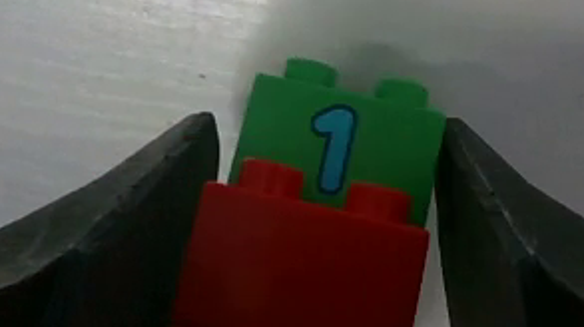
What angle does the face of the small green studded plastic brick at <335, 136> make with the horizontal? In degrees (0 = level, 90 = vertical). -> 45 degrees.
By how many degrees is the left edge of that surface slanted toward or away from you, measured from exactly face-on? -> 3 degrees away.
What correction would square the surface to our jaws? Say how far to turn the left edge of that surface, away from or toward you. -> Turn it 1 degree toward me.
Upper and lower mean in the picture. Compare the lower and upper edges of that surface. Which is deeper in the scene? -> Upper.
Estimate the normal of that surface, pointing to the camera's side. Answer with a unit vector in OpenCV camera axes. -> [-0.10, -0.28, -0.96]
